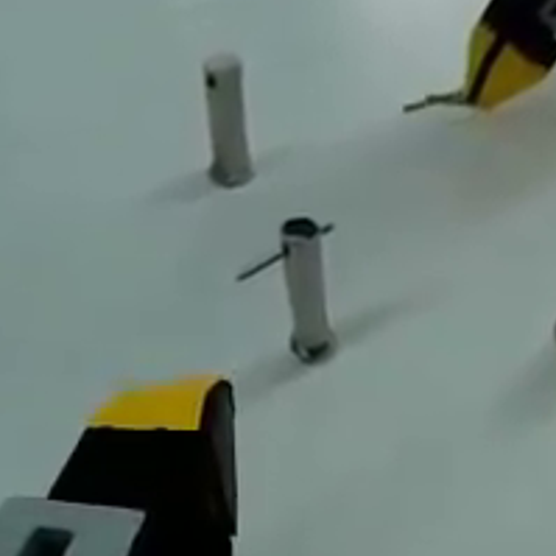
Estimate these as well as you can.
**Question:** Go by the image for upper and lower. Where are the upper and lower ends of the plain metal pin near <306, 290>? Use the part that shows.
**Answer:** <299, 218> and <316, 361>

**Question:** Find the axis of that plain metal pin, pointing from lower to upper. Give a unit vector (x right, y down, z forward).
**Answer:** x=-0.09, y=-0.67, z=-0.74

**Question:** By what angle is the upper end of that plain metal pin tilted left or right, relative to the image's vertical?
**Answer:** Left by 7°.

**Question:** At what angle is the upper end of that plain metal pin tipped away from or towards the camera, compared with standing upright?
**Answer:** 0°.

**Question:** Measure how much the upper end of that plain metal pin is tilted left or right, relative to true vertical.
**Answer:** Left by 1°.

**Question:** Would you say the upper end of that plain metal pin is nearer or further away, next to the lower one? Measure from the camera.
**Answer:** Nearer.

